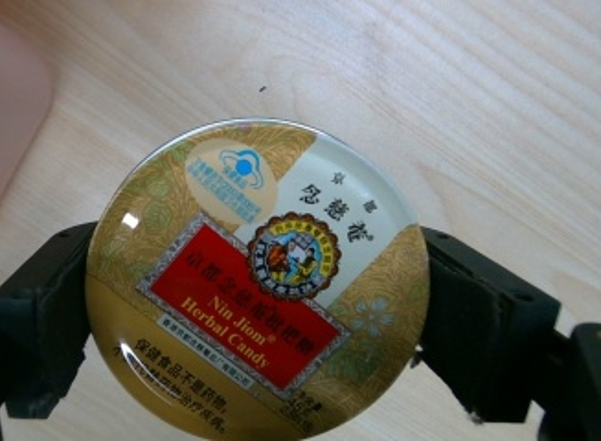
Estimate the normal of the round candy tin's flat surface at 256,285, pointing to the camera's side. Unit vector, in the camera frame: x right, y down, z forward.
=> x=0.18, y=0.18, z=-0.97
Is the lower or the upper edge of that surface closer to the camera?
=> The upper edge.
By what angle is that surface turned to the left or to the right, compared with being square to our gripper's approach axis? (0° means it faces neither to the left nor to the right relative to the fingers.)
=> 2 deg to the left.
